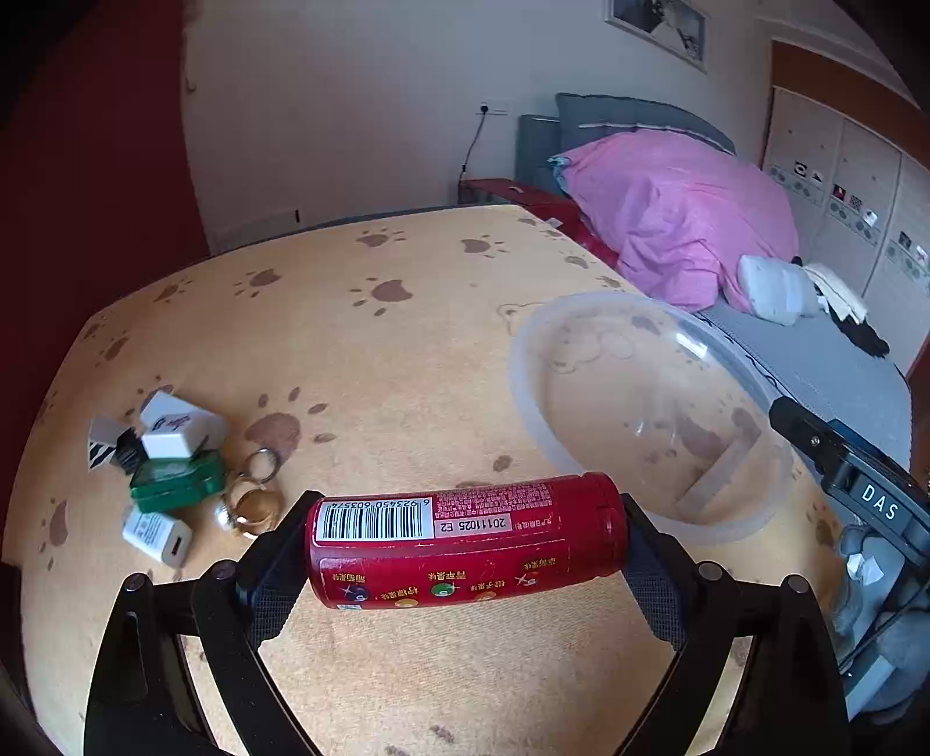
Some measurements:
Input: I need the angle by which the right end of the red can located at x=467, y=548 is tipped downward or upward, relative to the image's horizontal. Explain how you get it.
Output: Ends: right x=624, y=514; left x=306, y=561
Result: Upward by 8 degrees.
